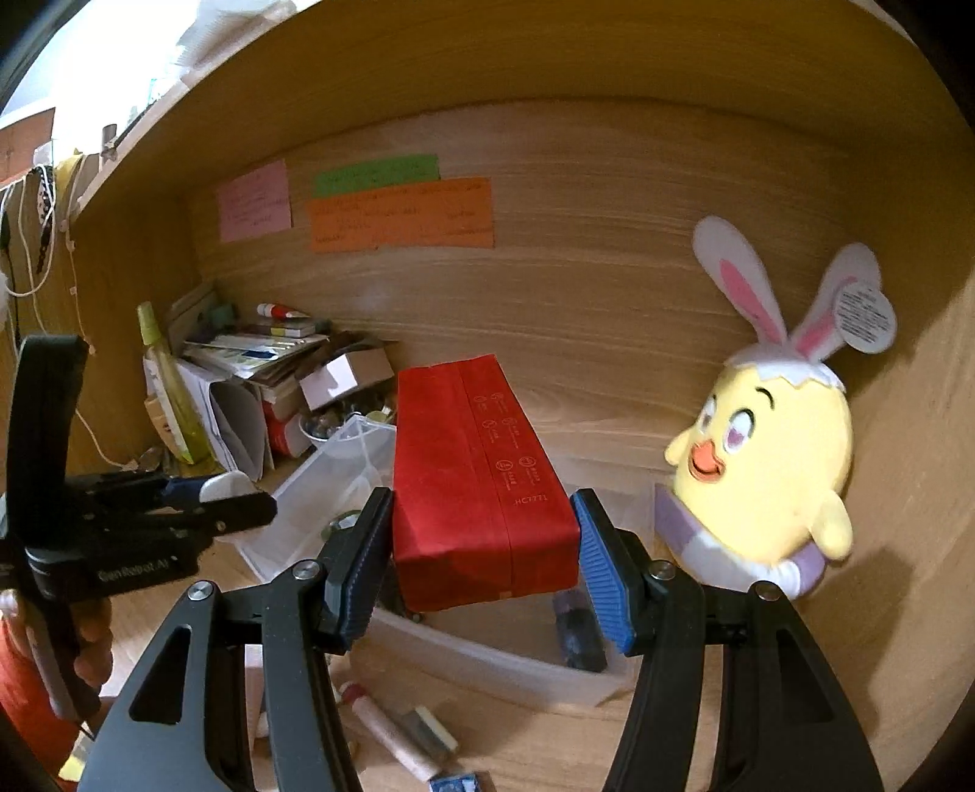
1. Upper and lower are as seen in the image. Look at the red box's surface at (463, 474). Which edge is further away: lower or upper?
Upper
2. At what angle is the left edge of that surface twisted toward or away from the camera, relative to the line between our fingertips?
1° away
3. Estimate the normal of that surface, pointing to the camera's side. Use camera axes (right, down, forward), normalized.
[-0.01, -0.86, -0.51]
